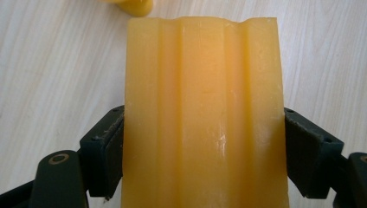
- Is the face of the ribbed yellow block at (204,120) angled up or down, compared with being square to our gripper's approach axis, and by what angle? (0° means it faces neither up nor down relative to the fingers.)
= Up by 25°
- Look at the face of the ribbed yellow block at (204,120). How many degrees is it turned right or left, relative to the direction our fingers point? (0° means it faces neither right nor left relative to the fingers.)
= 0°
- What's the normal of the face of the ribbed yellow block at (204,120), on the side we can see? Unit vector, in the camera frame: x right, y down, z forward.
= [0.00, -0.12, -0.99]
